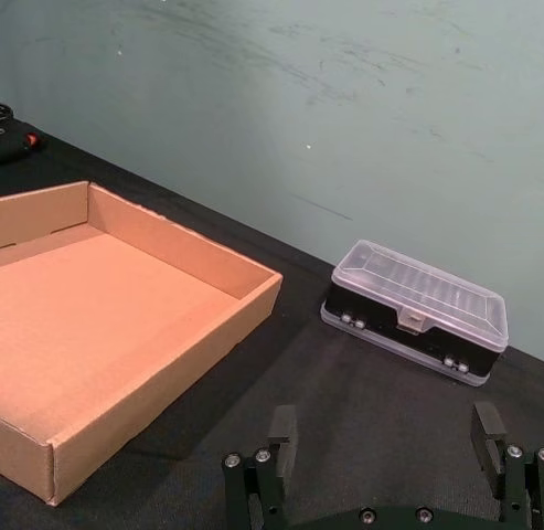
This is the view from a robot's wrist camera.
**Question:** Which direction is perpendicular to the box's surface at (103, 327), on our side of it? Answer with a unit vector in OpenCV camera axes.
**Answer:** (0.23, -0.84, -0.49)

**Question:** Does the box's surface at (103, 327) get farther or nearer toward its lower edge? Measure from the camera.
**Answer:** Nearer.

